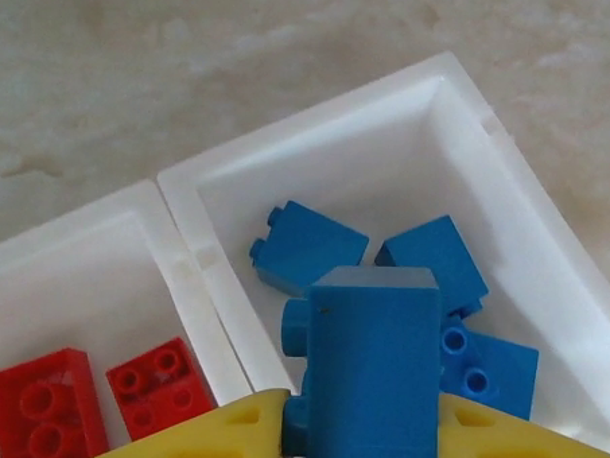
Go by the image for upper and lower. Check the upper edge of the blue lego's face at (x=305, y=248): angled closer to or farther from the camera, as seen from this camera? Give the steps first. Normal (right, down, forward): [-0.02, -0.32, -0.95]
Result: farther from the camera
